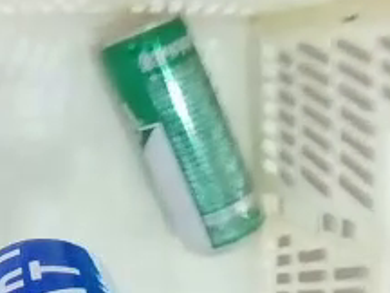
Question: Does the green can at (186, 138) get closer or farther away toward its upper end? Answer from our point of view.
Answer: closer

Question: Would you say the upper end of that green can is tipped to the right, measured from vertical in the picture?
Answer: no

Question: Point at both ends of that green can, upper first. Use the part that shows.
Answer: (140, 30) and (229, 247)

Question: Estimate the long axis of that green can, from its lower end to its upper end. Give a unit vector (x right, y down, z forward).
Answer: (-0.37, -0.91, -0.18)

